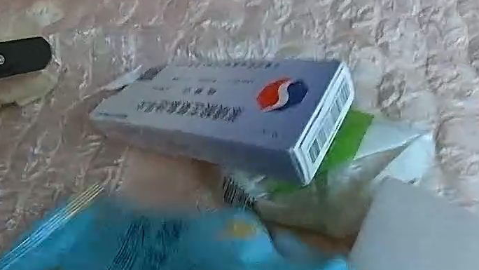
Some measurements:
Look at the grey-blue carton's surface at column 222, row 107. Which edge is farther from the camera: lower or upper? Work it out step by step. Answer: Normal (right, down, forward): x=-0.39, y=-0.67, z=-0.64
Result: Upper
